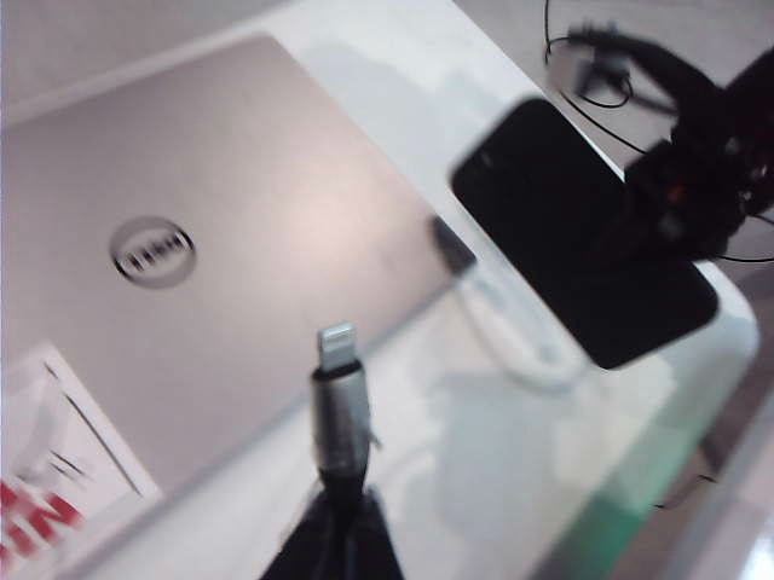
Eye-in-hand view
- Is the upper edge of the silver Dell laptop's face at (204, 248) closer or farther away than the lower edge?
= Farther away
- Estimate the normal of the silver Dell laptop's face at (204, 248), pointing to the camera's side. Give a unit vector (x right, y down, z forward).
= (0.30, -0.43, -0.85)
